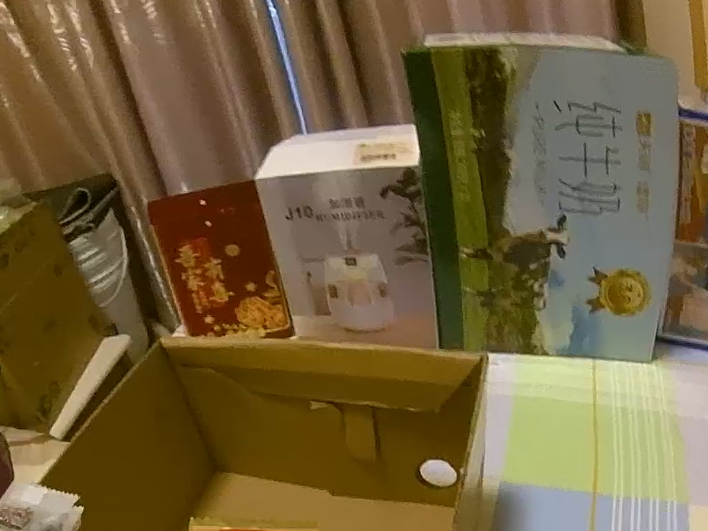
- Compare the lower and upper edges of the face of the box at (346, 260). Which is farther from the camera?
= Lower
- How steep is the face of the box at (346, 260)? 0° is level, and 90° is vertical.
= 89°
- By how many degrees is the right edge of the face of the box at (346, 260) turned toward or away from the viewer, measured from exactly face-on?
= Toward by 12°
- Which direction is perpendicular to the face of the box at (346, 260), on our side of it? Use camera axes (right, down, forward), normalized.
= (-0.17, 0.47, -0.87)
